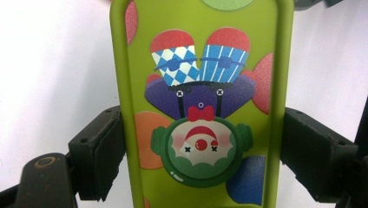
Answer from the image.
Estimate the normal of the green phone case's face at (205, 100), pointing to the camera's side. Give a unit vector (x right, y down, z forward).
x=-0.05, y=0.21, z=-0.98
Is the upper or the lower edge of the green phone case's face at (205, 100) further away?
Lower.
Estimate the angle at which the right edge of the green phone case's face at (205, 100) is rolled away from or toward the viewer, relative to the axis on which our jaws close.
Toward by 3 deg.
